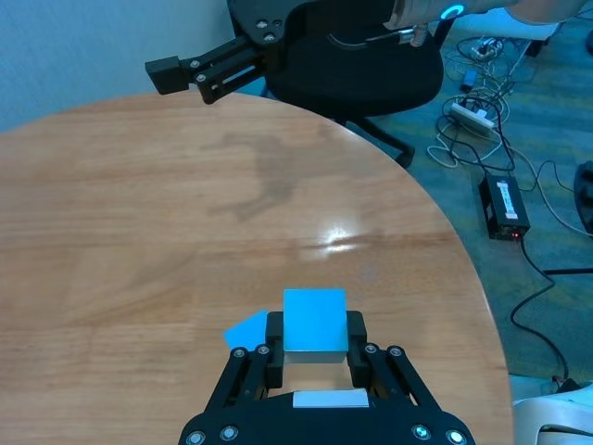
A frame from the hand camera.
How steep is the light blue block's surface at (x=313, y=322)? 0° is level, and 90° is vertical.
4°
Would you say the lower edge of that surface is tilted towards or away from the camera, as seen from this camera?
Towards
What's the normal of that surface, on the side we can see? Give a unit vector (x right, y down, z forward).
[-0.02, -0.64, -0.77]
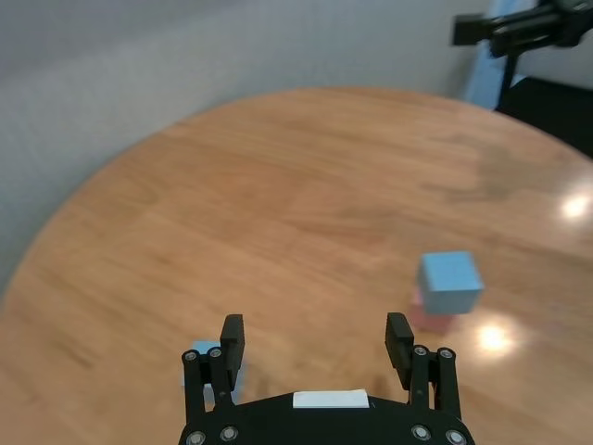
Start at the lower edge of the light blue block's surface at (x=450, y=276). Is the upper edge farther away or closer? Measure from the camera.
Farther away
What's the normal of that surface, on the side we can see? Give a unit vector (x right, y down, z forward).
[-0.09, -0.70, -0.71]
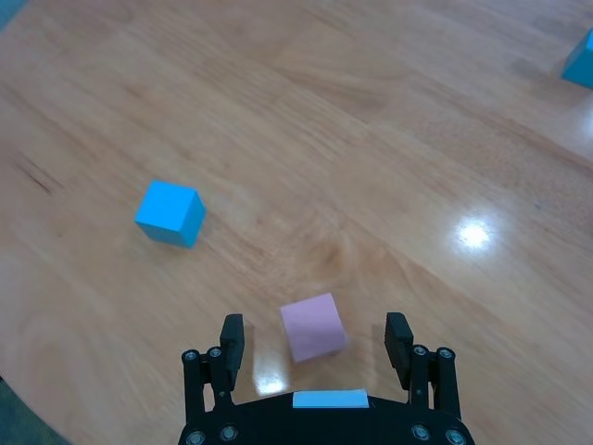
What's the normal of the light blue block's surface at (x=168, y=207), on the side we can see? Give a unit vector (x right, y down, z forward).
[0.01, -0.40, -0.91]
